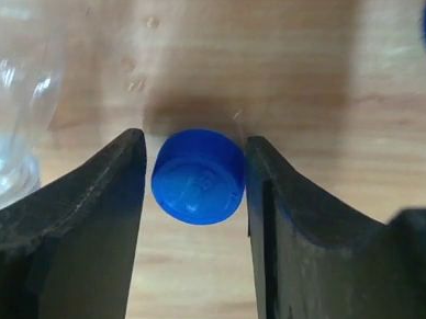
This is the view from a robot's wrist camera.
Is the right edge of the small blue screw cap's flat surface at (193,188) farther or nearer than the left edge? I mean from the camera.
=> Nearer.
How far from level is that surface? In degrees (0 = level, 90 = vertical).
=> 6 degrees.
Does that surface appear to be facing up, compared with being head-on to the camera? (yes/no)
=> No.
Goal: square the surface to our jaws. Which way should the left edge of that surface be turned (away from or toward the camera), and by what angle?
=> Turn it 6 degrees toward the camera.
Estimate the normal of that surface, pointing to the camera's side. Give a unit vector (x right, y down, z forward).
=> (-0.12, 0.52, -0.85)
